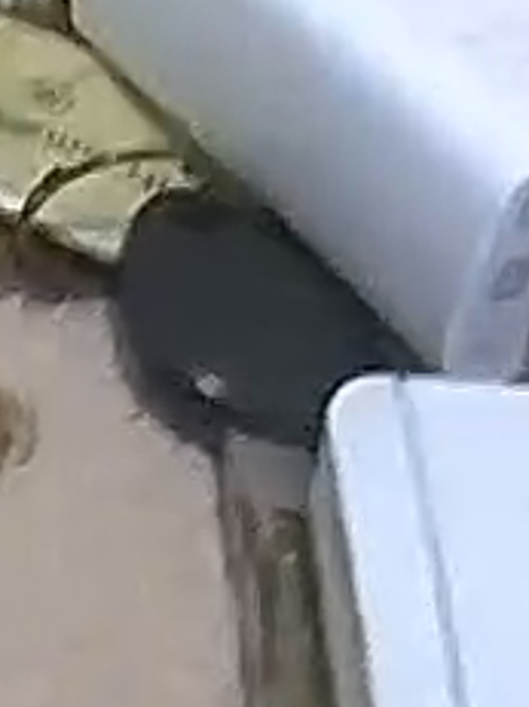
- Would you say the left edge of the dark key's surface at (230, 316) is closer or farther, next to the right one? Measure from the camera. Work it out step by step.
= Normal (right, down, forward): (0.15, -0.64, -0.75)
Result: closer
